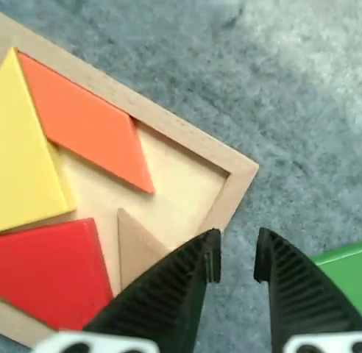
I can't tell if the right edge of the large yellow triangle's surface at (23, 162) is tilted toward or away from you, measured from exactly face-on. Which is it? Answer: toward
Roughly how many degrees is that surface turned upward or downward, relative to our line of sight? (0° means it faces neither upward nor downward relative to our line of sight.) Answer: down by 4 degrees
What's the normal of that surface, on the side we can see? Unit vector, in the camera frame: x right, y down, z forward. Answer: [-0.08, 0.10, -0.99]
